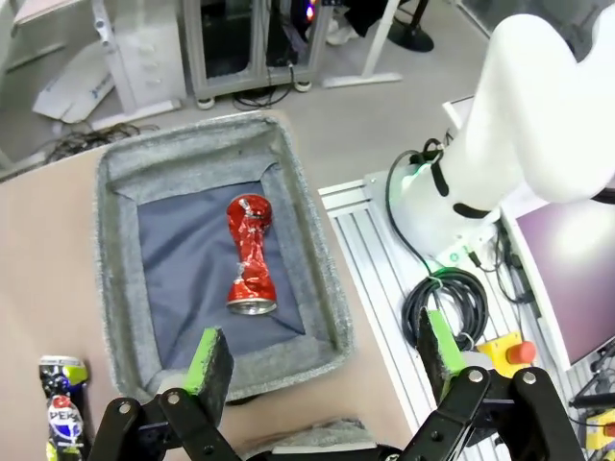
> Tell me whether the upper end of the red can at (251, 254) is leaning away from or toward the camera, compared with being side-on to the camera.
Away
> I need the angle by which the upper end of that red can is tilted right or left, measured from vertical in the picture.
Left by 5°
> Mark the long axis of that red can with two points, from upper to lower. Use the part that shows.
(247, 194) and (256, 314)
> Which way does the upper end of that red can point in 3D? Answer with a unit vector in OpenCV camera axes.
x=-0.15, y=-0.84, z=0.52
